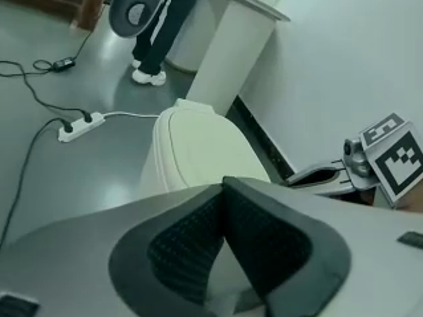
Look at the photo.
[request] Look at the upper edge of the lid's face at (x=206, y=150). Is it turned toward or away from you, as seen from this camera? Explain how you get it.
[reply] Normal (right, down, forward): x=0.41, y=-0.66, z=-0.62
Result: away
